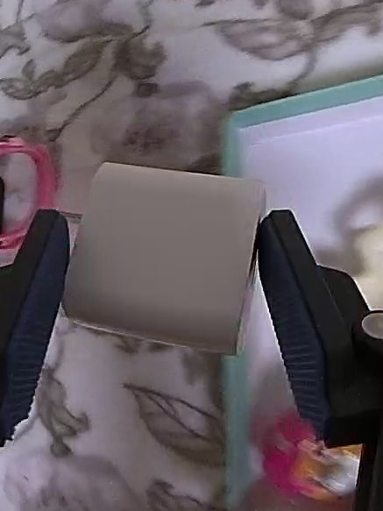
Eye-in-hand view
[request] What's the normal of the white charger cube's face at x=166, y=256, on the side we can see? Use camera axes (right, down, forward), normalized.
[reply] (-0.15, -0.09, -0.99)
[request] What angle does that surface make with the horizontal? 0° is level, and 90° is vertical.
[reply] 14°.
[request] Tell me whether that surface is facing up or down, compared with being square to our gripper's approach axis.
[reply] Up.
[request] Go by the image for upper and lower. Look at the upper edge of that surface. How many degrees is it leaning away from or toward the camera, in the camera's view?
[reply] 5° away.
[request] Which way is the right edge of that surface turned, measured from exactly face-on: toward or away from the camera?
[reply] Toward.
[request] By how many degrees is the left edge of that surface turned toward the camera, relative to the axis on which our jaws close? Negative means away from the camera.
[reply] -12
